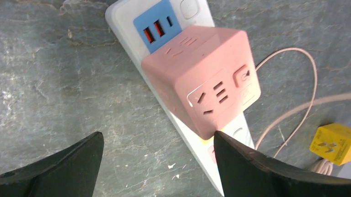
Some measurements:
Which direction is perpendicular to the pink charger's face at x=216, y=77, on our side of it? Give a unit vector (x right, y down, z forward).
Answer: [0.46, 0.36, -0.81]
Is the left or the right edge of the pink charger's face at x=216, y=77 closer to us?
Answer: left
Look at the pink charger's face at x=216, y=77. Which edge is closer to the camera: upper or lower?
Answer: upper
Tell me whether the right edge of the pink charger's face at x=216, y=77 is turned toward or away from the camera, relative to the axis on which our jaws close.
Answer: away
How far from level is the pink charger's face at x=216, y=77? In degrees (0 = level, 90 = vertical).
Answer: 1°
